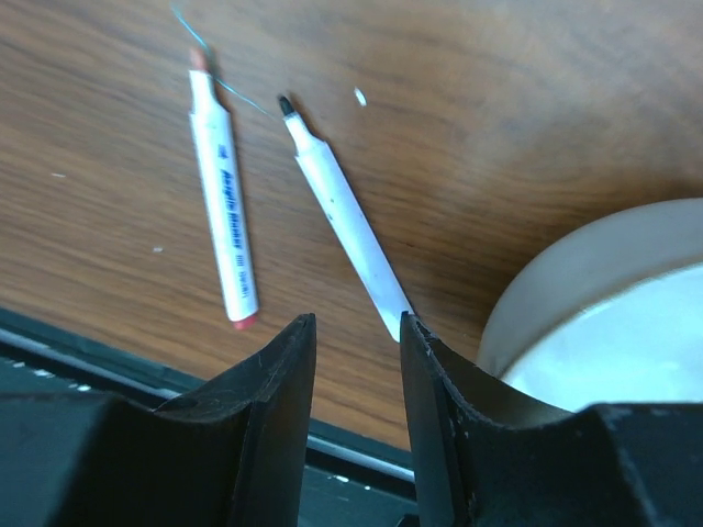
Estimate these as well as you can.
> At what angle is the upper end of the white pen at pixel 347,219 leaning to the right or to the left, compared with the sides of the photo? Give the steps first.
Ends: upper 281,95; lower 409,335
Result: to the left by 28°
